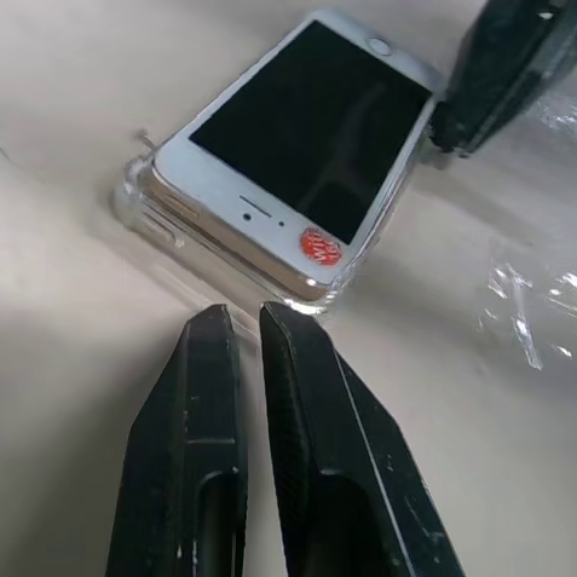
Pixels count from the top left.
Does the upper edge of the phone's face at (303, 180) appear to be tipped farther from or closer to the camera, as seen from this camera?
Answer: Farther
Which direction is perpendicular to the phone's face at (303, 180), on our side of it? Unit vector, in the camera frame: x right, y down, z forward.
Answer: [0.40, -0.52, -0.75]
